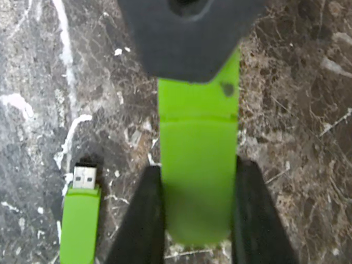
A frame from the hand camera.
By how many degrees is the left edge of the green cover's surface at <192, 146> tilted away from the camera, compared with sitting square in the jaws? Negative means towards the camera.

-3

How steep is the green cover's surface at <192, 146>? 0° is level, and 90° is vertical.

12°

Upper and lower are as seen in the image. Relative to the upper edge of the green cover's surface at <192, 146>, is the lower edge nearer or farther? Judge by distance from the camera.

farther

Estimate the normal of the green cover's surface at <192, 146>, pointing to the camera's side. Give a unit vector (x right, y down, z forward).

x=-0.02, y=0.60, z=-0.80

